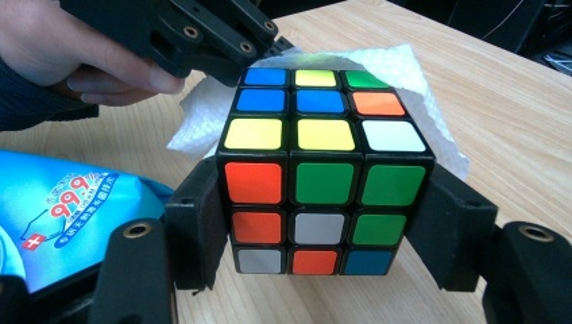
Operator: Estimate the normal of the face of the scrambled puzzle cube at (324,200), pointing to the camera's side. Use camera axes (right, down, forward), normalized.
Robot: (-0.01, 0.58, -0.82)
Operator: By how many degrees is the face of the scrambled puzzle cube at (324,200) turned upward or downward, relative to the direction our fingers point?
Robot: 18° downward
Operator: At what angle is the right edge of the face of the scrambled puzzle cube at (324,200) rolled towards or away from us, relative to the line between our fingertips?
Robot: 1° towards us
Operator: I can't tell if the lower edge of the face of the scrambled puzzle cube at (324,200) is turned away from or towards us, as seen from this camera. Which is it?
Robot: away from us
